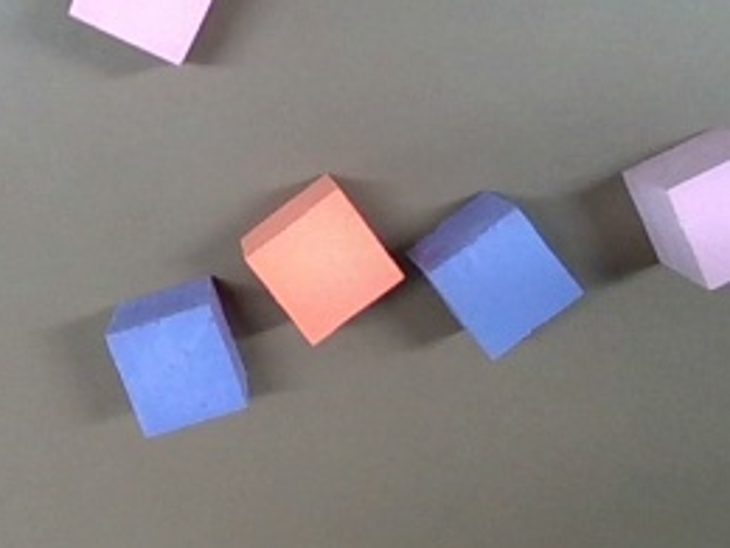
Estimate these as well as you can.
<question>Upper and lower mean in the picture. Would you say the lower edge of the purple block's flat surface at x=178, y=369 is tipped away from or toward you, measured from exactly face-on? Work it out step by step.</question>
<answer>Normal (right, down, forward): [0.15, 0.20, -0.97]
Result: Away from me</answer>
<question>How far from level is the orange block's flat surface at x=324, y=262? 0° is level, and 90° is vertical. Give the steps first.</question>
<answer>Normal (right, down, forward): [0.14, 0.21, -0.97]
Up: [0.16, 0.22, -0.96]
Result: 1 deg</answer>
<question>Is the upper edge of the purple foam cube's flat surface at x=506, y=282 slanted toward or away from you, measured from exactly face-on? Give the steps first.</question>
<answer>Normal (right, down, forward): [0.15, 0.21, -0.96]
Result: Toward me</answer>
